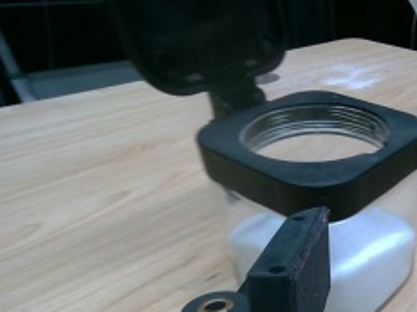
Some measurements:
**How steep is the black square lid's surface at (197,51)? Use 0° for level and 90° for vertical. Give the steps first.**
Normal (right, down, forward): (0.52, 0.09, -0.85)
Up: (-0.19, -0.88, -0.43)
Result: 79 deg.

